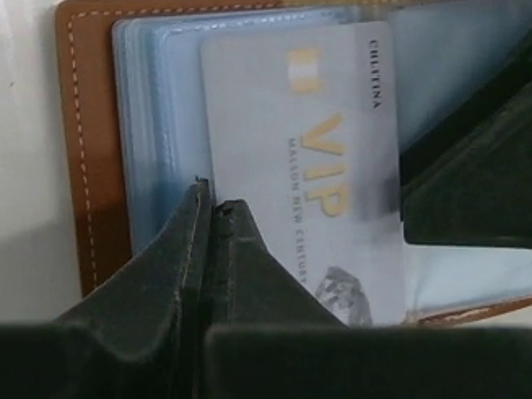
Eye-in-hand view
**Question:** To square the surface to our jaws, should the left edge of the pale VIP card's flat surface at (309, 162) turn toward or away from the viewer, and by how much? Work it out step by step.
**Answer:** Normal (right, down, forward): [0.38, 0.18, -0.91]
Line between the fingertips: [1.00, 0.00, 0.02]
Result: turn it away from the viewer by 21 degrees

